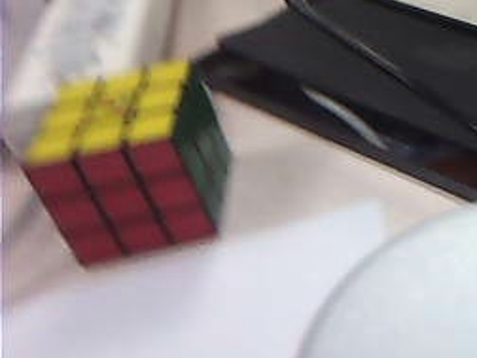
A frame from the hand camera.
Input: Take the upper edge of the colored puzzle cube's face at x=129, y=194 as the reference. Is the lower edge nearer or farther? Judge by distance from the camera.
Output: farther
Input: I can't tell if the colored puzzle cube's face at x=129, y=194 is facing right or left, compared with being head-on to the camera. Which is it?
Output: left
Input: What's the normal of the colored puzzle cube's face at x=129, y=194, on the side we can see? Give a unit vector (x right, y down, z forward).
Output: (-0.10, 0.63, -0.77)
